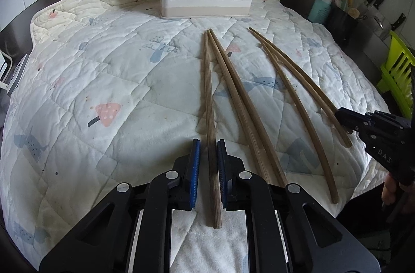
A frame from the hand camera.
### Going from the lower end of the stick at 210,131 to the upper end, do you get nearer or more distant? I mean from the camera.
More distant

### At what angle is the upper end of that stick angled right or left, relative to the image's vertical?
Left by 4 deg

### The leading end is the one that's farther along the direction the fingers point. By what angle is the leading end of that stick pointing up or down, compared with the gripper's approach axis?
Up by 39 deg

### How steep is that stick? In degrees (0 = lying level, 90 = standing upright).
0 deg

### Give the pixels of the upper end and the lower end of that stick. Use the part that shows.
204,32 and 216,228

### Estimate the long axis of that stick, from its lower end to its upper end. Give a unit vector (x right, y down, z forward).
x=-0.04, y=-0.91, z=0.41

